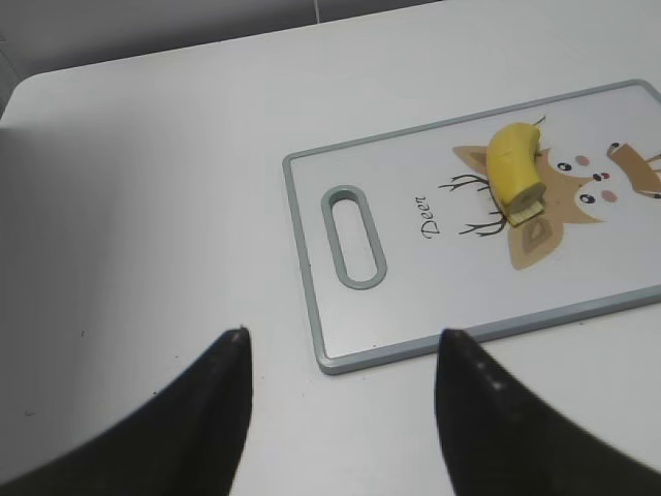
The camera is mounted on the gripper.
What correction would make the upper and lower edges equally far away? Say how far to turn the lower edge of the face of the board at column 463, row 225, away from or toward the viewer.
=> turn it 38° away from the viewer
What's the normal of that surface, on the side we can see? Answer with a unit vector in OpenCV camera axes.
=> [-0.10, -0.58, -0.81]
